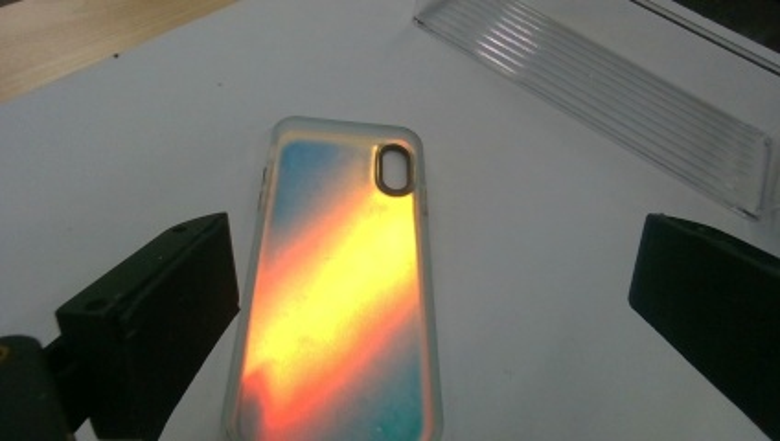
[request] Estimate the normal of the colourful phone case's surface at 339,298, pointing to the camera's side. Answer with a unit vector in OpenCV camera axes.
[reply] (0.17, -0.51, -0.84)
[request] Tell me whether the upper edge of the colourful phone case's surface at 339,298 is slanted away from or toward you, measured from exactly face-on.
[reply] Away from me.
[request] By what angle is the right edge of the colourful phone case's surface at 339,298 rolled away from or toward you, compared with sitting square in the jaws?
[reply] Away from me by 10°.
